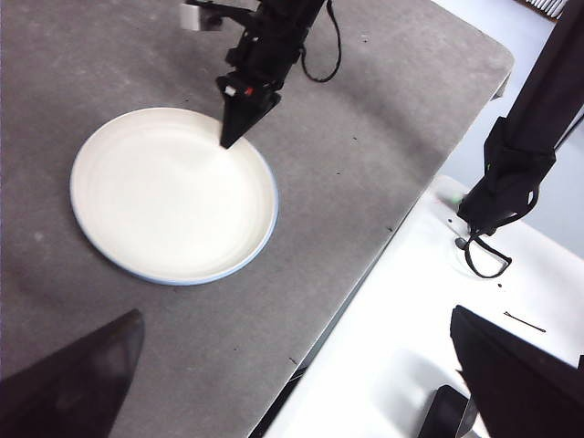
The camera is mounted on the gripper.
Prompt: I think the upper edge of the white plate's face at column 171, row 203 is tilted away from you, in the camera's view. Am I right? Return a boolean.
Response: True

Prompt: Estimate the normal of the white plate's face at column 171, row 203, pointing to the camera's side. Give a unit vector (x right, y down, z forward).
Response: [0.25, -0.51, -0.82]

